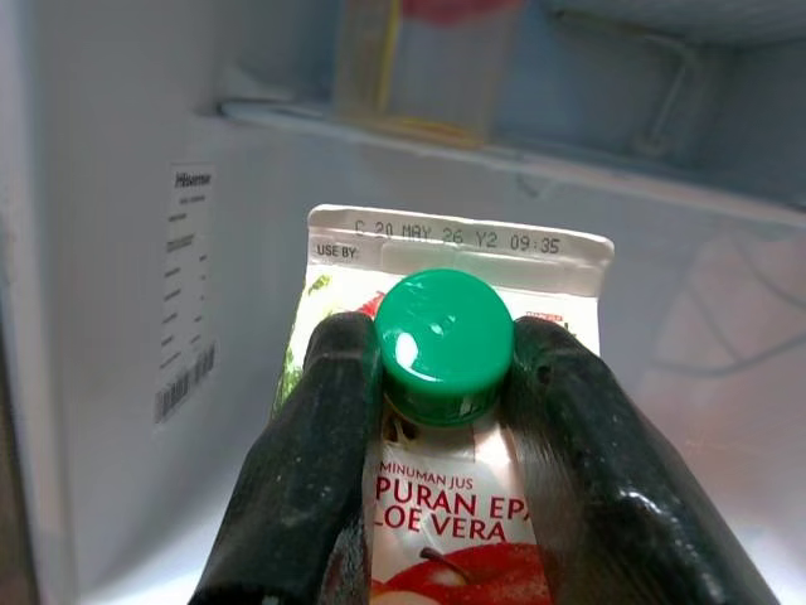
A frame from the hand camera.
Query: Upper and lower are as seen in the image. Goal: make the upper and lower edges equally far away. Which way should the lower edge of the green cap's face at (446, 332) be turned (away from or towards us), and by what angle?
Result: Turn it away from us by 35°
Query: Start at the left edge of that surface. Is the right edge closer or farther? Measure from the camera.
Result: Farther
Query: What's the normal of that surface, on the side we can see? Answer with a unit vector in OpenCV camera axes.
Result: (0.09, -0.62, -0.78)
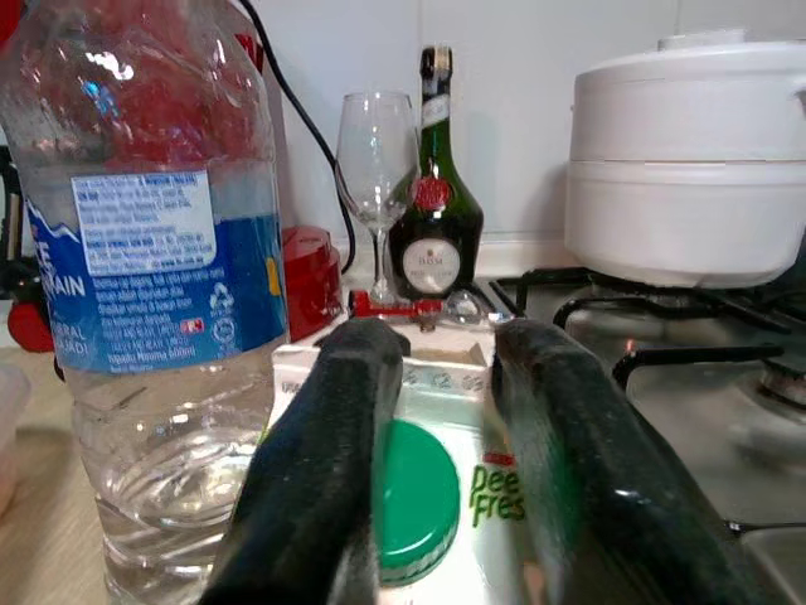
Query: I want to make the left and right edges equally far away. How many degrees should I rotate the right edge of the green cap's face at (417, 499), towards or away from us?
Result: Turn it towards us by 2°
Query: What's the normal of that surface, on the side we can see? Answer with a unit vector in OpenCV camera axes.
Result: (0.00, -0.79, -0.61)
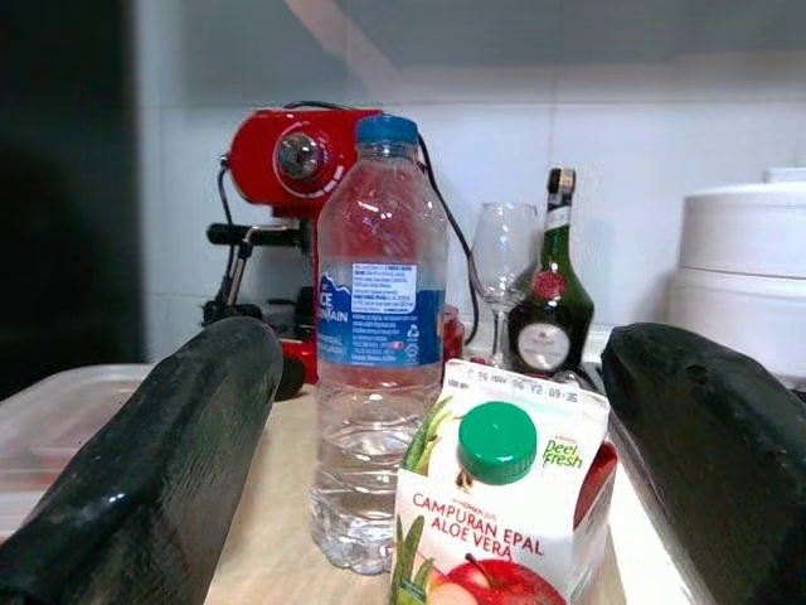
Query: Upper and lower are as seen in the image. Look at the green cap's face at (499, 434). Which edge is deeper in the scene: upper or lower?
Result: Upper
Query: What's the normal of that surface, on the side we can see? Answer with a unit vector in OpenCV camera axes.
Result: (-0.13, -0.82, -0.55)
